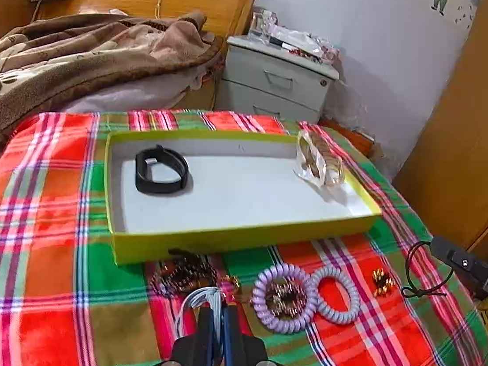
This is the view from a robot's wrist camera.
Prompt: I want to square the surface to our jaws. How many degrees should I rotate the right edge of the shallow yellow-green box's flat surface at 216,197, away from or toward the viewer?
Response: turn it toward the viewer by 11°

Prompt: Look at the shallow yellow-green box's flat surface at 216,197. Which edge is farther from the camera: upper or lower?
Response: the upper edge

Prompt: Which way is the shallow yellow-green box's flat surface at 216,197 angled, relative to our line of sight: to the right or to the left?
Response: to the right

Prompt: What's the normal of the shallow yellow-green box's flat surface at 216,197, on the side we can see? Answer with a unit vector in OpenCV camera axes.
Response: x=0.27, y=-0.78, z=-0.57

